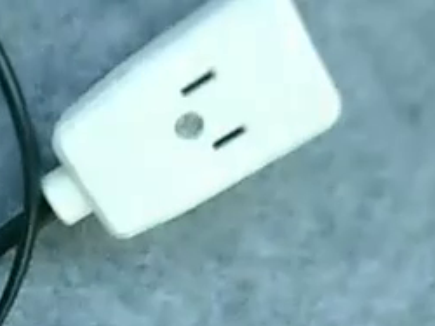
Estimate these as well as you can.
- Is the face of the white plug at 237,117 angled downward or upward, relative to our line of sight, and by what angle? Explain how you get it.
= Normal (right, down, forward): [0.11, 0.26, -0.96]
Result: Down by 12 degrees
